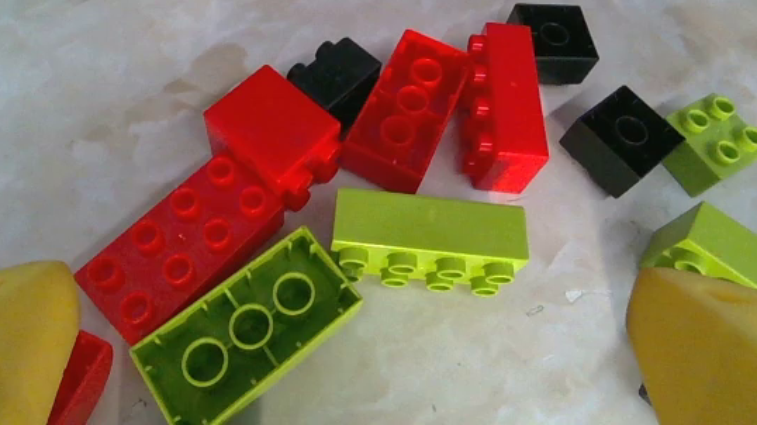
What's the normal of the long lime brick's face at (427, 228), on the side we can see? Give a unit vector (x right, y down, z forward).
x=0.14, y=-0.37, z=-0.92
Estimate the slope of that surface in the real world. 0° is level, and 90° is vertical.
1°
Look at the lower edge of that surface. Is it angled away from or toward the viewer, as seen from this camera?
toward
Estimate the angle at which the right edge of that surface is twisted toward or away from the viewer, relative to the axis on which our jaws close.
6° away
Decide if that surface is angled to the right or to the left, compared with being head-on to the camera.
right
